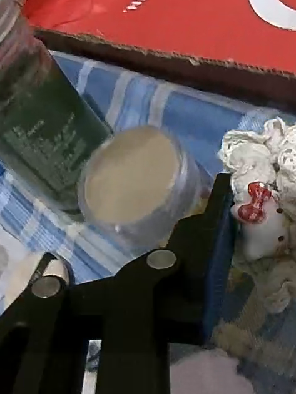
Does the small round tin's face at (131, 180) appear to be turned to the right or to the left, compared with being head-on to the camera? Left.
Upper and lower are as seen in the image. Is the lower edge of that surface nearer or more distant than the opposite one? Nearer.
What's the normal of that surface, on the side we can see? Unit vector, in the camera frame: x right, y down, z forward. [-0.47, -0.43, -0.77]
